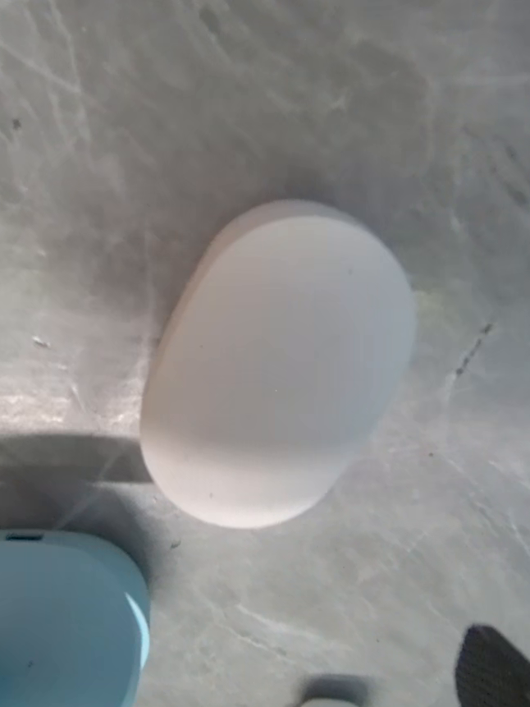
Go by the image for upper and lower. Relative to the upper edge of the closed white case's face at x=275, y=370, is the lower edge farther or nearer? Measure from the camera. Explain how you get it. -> Normal (right, down, forward): [0.08, 0.39, -0.92]
Result: Farther
